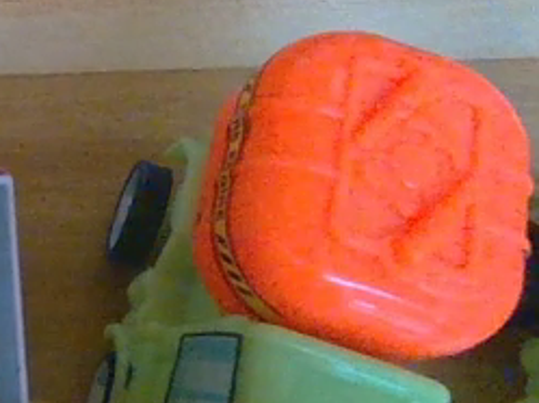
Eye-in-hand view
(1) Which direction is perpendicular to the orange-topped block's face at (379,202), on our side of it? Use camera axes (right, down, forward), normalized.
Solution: (0.36, -0.30, -0.88)
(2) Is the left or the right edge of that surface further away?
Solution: Right
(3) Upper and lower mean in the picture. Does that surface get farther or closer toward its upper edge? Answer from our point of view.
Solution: Farther
